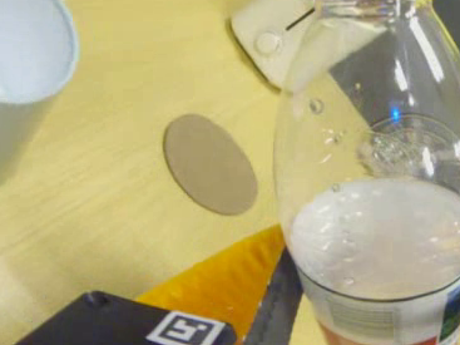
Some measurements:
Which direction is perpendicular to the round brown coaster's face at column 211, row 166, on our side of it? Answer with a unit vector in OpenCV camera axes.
(0.61, -0.44, -0.65)
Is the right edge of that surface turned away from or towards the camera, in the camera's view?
away from the camera
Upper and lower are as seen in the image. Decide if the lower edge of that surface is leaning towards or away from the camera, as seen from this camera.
towards the camera
